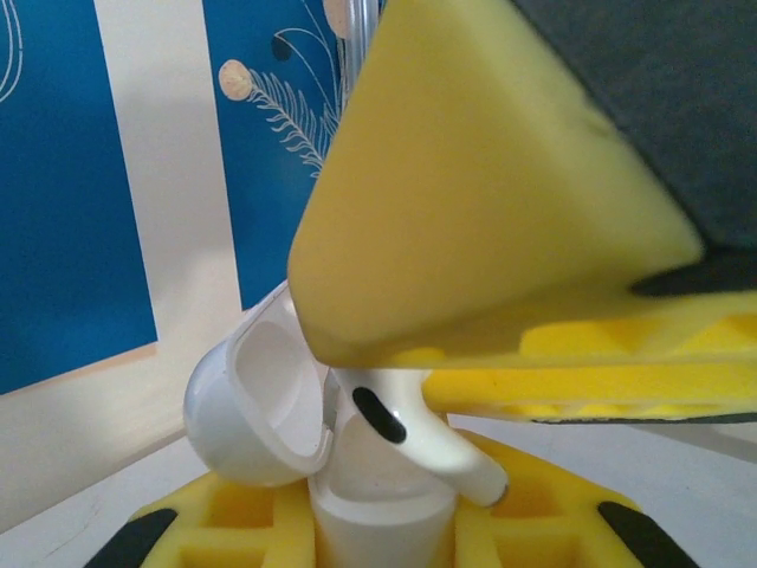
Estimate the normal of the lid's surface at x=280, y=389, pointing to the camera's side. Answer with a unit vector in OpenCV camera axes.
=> [0.69, -0.68, -0.25]
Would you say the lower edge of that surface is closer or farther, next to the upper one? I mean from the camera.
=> closer
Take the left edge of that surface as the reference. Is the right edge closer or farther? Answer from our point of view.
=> farther
